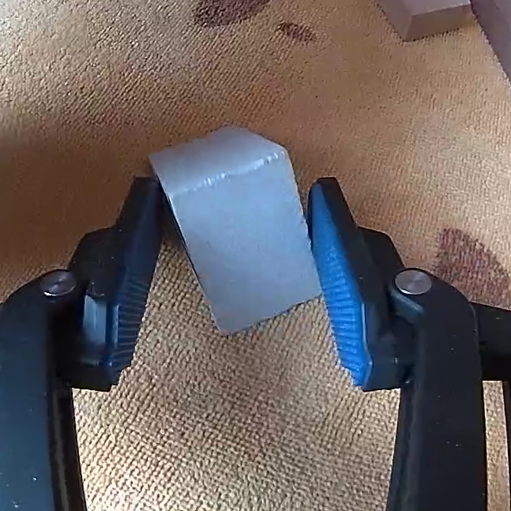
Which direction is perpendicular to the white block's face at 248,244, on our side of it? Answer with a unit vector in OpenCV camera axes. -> (0.27, 0.37, -0.89)
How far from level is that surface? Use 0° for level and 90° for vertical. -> 43°
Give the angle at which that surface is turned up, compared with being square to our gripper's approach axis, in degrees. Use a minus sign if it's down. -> 15
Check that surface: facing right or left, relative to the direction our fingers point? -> right
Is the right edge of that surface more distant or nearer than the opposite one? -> more distant
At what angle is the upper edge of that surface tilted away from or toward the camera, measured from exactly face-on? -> toward the camera by 21°
